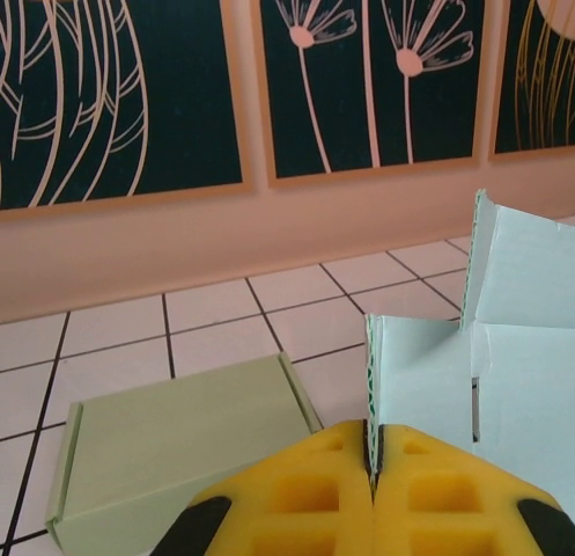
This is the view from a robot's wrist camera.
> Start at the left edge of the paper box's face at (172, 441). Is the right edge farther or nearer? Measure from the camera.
nearer
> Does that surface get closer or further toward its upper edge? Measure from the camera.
further
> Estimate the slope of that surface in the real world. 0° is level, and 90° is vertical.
0 deg
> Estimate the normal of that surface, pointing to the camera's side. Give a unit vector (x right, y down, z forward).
(-0.08, -0.90, -0.43)
